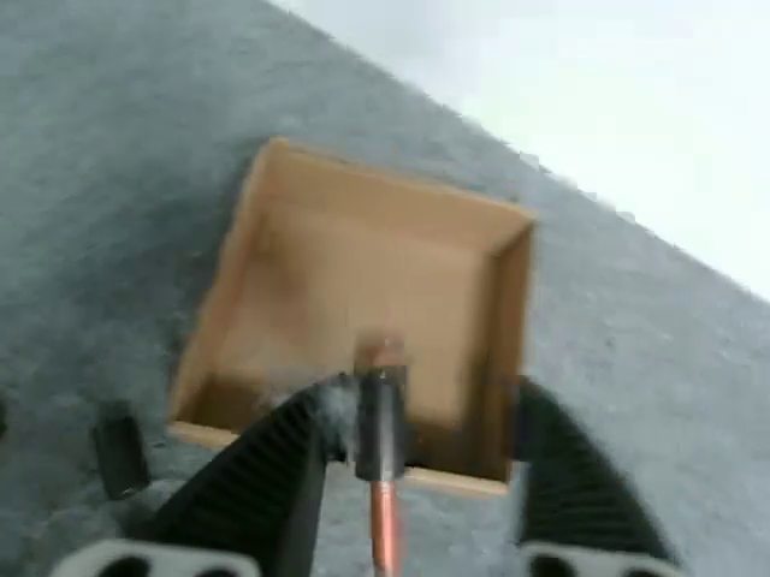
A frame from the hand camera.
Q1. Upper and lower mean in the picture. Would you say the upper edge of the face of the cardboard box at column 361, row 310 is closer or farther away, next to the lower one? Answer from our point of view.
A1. farther away

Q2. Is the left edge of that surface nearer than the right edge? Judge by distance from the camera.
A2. yes

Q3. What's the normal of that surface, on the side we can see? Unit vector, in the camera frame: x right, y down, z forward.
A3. [0.19, -0.38, -0.90]

